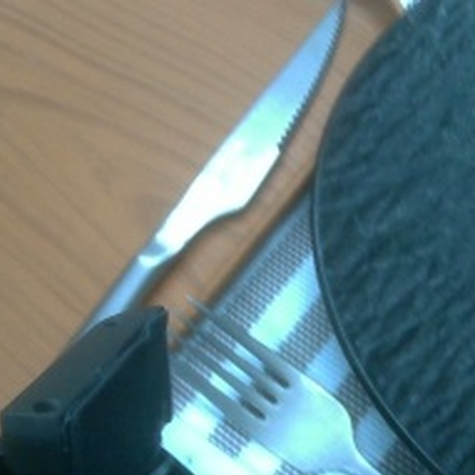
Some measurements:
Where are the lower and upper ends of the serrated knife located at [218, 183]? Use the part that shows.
[85, 344] and [357, 17]
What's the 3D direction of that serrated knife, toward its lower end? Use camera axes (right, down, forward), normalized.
x=-0.60, y=0.76, z=-0.24
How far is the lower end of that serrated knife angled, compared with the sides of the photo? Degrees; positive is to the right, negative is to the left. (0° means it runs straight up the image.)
-40
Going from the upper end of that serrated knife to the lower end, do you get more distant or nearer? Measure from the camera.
nearer
